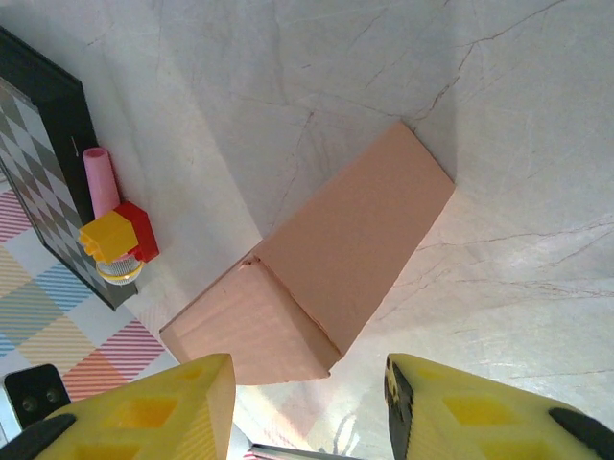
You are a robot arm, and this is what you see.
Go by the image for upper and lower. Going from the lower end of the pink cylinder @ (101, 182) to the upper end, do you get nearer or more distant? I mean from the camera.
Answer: Nearer
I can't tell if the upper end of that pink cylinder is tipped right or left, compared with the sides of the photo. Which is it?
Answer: Left
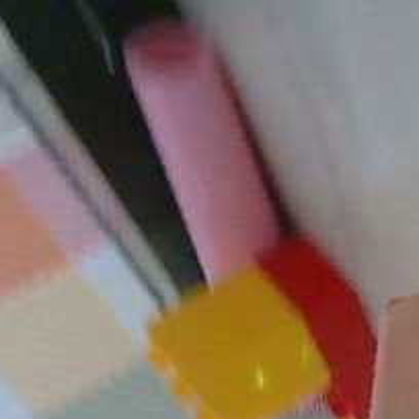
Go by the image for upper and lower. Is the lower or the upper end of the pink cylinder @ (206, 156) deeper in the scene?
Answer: Lower
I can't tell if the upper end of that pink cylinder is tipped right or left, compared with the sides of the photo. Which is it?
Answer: Left
